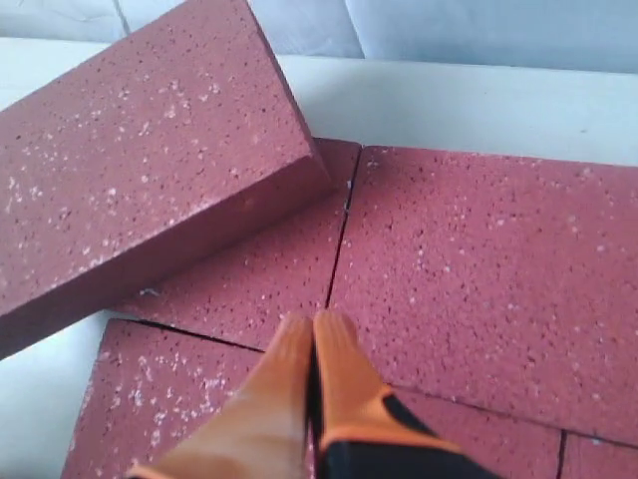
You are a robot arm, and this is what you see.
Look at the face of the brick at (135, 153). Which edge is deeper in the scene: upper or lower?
Upper.

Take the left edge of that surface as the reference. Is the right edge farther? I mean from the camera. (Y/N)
N

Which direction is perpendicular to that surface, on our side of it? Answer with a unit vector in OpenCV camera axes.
(-0.29, -0.25, -0.92)

